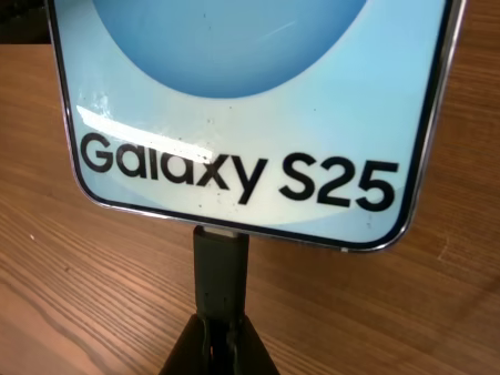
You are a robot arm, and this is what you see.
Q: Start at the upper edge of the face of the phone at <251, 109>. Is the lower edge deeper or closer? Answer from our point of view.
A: Deeper
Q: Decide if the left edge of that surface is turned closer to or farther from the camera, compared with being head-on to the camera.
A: Farther from the camera
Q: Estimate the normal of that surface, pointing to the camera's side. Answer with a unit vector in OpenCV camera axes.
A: [-0.20, 0.34, -0.92]
